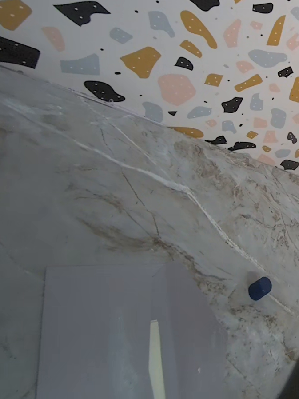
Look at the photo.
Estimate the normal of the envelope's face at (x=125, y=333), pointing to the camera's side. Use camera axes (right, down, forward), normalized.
[0.50, -0.50, -0.71]

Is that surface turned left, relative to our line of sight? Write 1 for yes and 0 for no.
0

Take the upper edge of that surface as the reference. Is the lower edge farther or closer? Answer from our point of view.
Closer.

